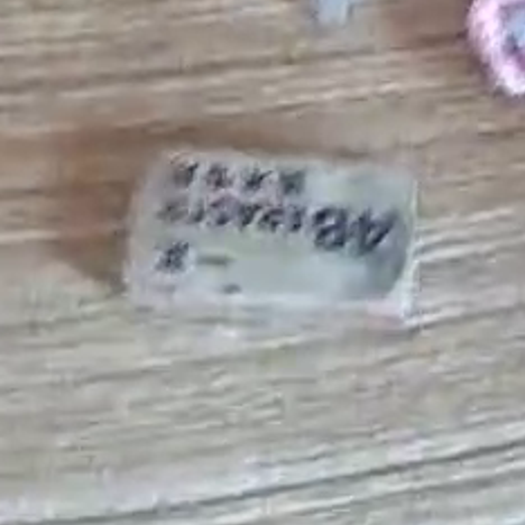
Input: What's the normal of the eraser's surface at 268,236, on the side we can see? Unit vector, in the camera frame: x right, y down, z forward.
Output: (0.01, -0.32, -0.95)
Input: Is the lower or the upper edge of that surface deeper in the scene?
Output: upper
